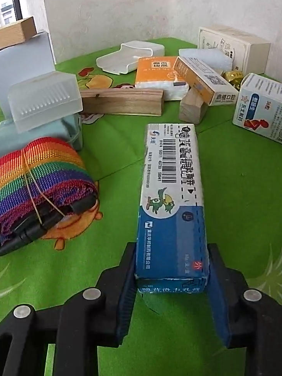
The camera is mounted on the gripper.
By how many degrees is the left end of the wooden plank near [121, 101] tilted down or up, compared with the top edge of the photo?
0 degrees
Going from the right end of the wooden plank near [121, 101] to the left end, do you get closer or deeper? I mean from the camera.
Deeper
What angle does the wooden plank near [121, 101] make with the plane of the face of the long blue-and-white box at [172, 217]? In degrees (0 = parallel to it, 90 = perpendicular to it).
1 degree
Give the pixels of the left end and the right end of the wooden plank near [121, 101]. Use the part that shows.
[80, 102] and [163, 103]
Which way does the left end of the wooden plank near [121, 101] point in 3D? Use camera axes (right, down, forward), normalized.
[-0.98, -0.08, 0.17]
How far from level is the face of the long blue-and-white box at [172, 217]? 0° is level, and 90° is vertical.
2 degrees
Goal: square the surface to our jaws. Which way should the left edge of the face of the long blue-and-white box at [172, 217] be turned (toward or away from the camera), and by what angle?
Turn it 1 degree toward the camera
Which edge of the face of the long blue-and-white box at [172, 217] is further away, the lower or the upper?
The upper edge
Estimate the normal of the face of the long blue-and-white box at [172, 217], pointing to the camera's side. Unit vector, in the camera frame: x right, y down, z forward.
[-0.11, -0.62, -0.78]
